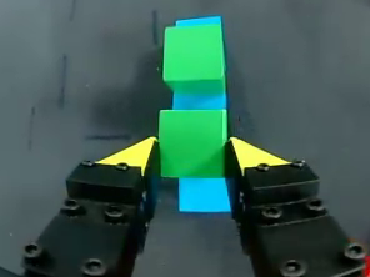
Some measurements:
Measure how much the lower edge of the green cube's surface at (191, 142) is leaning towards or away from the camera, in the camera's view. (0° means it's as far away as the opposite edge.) towards the camera by 4 deg
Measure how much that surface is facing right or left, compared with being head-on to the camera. left by 5 deg
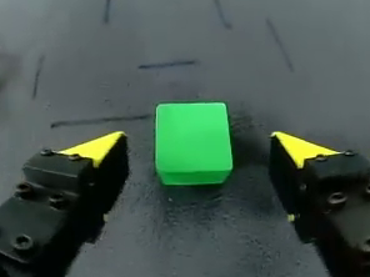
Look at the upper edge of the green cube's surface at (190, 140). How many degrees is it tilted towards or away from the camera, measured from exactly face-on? away from the camera by 18 deg
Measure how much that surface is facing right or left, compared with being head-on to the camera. left by 1 deg
